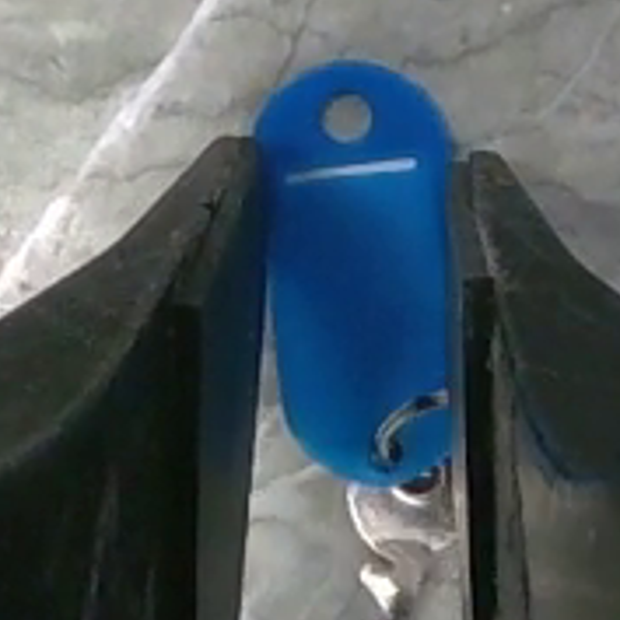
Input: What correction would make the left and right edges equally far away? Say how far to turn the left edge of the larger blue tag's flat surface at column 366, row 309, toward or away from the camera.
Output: Turn it toward the camera by 3°
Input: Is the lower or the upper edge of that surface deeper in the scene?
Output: Lower
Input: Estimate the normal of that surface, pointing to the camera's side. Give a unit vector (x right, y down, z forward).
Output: [-0.08, 0.40, -0.91]
